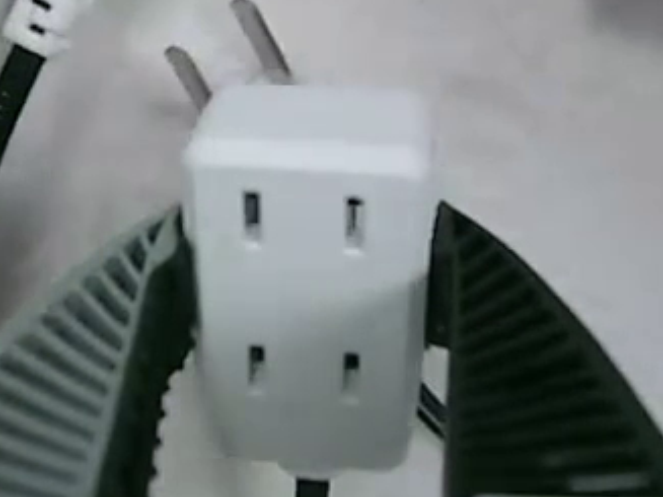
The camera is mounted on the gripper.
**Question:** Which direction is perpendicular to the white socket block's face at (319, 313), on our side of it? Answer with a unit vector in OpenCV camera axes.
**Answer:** x=-0.08, y=0.50, z=-0.86

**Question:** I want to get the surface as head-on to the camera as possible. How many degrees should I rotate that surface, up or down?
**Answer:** turn it 34 degrees up

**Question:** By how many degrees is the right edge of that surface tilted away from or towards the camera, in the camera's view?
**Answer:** 6 degrees towards the camera

